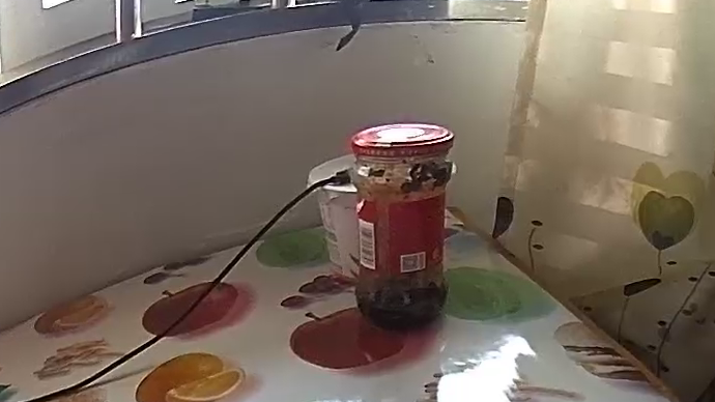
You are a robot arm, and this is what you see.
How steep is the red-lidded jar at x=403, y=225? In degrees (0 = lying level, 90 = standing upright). 89 degrees
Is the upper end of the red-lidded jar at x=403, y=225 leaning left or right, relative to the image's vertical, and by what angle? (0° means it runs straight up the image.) 1 degree right
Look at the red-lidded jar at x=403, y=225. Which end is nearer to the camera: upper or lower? The upper end
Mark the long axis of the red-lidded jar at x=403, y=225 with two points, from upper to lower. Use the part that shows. x=406, y=123 and x=404, y=329
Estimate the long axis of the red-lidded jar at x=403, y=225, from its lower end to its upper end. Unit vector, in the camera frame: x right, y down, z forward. [-0.05, -0.95, -0.31]
